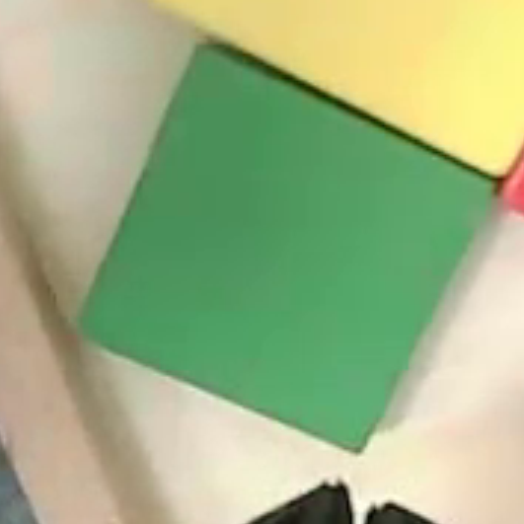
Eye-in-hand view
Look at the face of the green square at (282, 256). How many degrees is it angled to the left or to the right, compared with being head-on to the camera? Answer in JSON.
{"direction": "left", "degrees": 3}
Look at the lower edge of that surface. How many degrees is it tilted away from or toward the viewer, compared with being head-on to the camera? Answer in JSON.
{"direction": "away", "degrees": 14}
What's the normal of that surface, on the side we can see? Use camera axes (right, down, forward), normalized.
(-0.06, 0.24, -0.97)
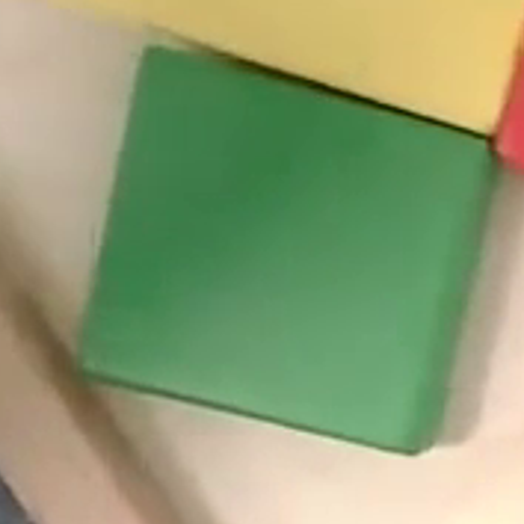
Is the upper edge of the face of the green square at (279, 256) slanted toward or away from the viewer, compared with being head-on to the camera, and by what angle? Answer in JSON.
{"direction": "none", "degrees": 0}
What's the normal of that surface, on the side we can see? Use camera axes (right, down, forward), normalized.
(-0.31, 0.00, -0.95)
